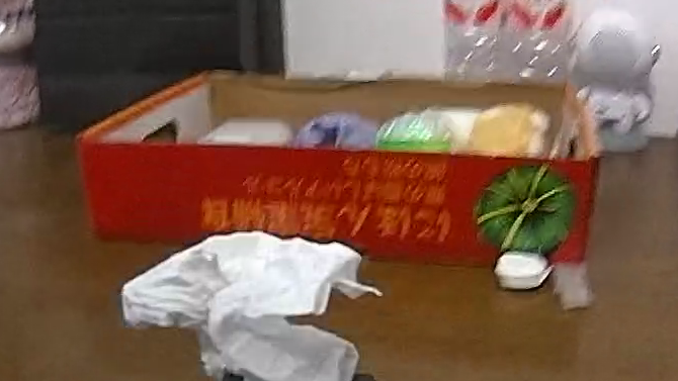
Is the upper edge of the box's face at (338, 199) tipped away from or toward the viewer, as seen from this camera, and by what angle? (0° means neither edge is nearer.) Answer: 22 degrees toward
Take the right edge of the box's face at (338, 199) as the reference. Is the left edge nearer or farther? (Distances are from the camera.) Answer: Farther
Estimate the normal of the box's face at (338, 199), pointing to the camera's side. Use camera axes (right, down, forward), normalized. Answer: (-0.21, 0.36, -0.91)
